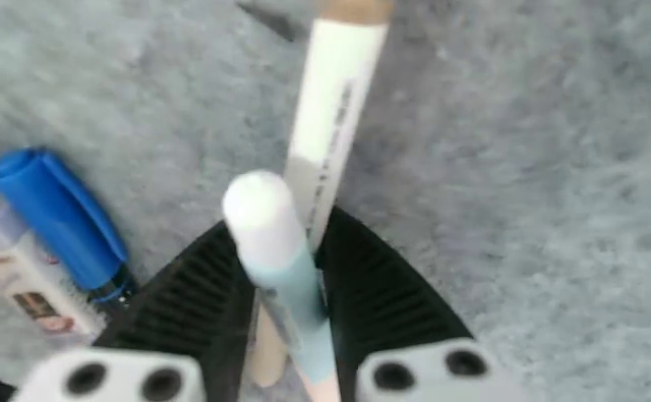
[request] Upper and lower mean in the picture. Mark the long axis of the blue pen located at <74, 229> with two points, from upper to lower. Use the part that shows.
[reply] <19, 147> and <127, 306>
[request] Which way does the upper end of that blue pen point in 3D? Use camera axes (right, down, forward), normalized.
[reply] x=-0.19, y=-0.75, z=-0.63
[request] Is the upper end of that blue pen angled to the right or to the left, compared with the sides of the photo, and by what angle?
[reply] 34 degrees left
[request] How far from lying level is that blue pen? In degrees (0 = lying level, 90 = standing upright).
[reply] 1 degree
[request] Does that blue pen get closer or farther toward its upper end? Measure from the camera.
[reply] closer
